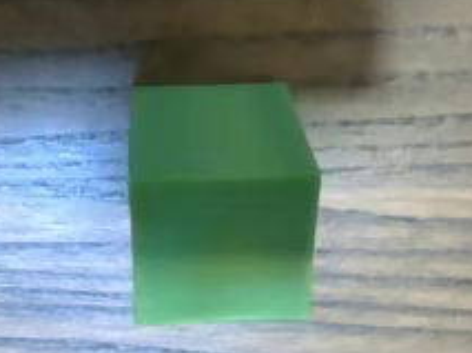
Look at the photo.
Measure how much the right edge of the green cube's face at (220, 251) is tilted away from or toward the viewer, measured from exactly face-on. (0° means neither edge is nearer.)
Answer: Away by 8°
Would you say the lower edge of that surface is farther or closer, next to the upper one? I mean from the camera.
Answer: Farther
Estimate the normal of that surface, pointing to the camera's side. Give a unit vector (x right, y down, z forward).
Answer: (0.13, 0.47, -0.87)
